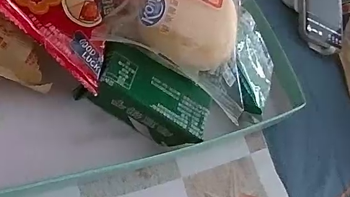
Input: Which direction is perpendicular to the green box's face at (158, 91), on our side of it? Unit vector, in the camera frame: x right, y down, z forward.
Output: [0.52, -0.46, -0.72]
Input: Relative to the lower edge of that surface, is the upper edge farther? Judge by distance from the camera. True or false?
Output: True
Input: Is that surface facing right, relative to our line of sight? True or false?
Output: True
